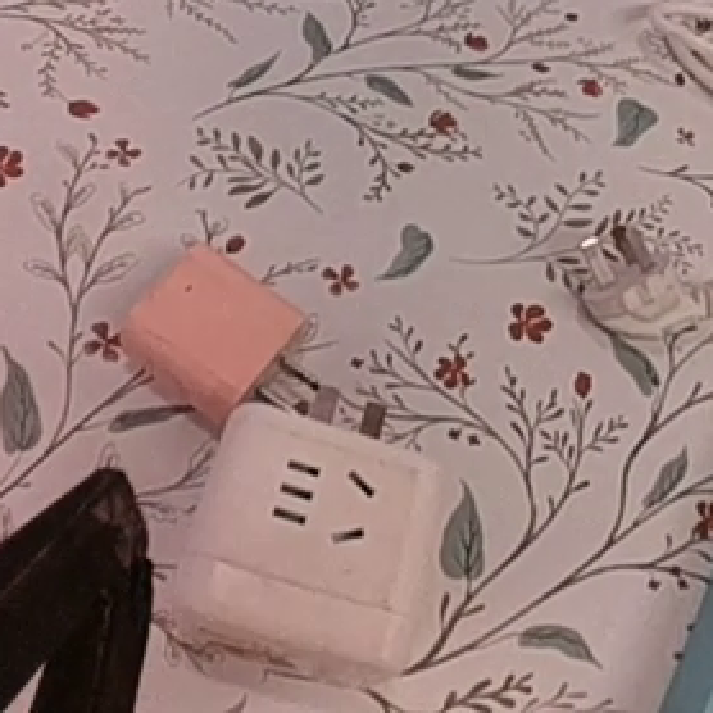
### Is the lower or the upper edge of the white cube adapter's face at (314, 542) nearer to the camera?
Lower

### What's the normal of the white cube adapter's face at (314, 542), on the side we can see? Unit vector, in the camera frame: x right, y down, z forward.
[0.16, -0.42, -0.89]

